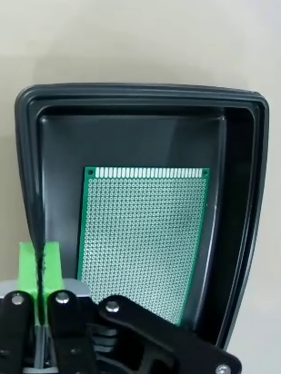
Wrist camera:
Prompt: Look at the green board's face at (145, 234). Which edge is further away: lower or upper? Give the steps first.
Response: Normal (right, down, forward): x=0.33, y=0.26, z=-0.91
Result: Lower

